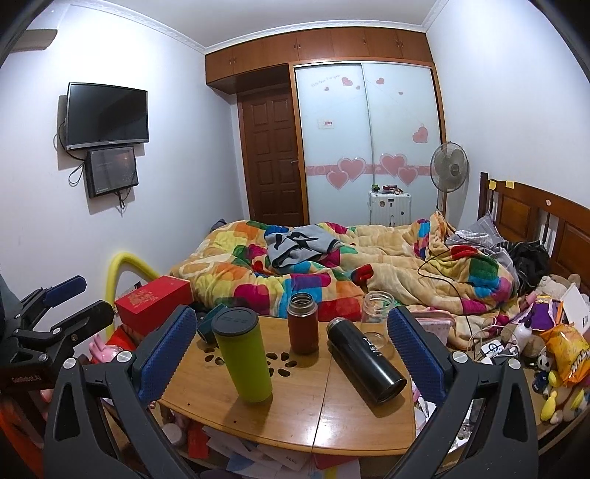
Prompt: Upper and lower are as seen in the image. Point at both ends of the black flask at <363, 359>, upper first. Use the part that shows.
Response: <331, 321> and <395, 395>

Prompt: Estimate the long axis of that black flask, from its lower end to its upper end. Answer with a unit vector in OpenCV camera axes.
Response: x=-0.33, y=-0.26, z=0.91

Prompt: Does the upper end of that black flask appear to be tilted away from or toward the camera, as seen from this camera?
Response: Away from the camera

